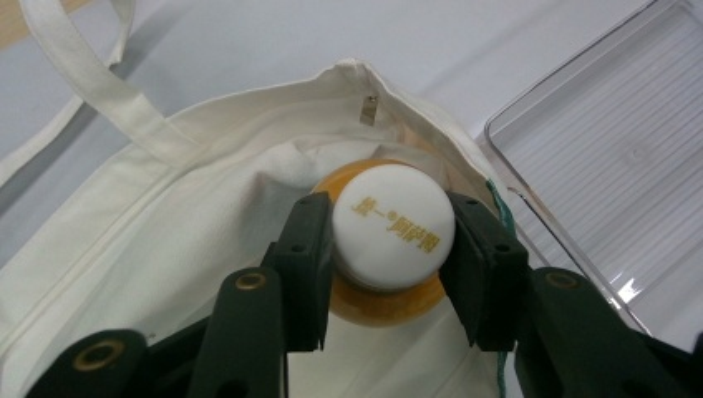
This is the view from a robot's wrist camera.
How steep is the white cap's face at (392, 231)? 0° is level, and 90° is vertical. 4 degrees
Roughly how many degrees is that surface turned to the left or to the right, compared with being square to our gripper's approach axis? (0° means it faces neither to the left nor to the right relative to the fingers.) to the left by 2 degrees
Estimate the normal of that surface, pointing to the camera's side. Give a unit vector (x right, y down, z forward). (-0.03, -0.15, -0.99)
